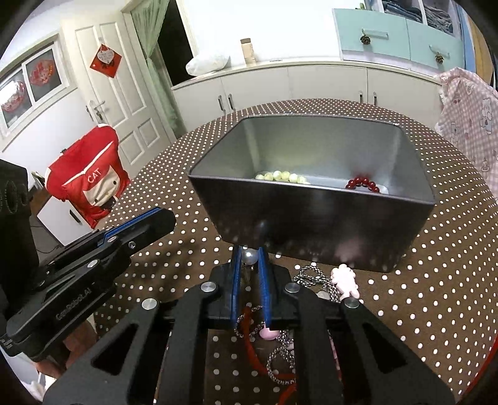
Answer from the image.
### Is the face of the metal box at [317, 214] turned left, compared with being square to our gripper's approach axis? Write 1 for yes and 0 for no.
1

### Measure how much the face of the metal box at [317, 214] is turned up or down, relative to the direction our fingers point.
down by 34°

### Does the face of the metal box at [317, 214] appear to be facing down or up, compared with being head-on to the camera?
down

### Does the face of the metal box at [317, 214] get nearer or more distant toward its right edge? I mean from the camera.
nearer

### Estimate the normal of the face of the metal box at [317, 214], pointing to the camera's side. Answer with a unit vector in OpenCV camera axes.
[-0.40, 0.69, -0.60]

